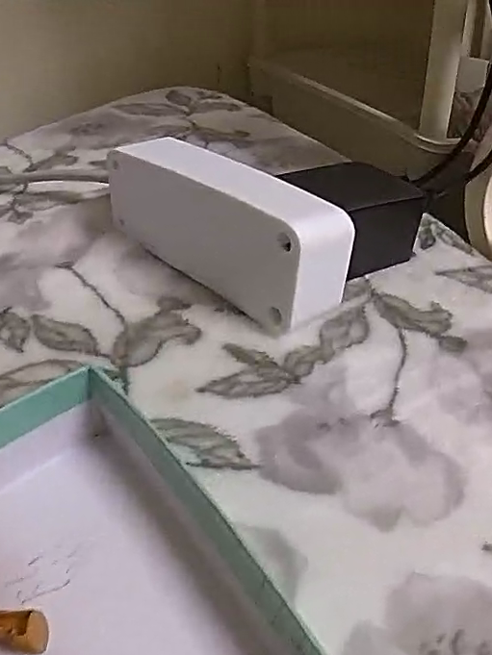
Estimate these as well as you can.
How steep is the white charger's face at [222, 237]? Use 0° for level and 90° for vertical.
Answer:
83°
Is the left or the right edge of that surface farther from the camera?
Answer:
left
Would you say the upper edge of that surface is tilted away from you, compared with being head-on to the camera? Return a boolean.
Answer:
false
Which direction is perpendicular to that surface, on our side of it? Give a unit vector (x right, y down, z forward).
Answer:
x=-0.74, y=0.34, z=-0.58
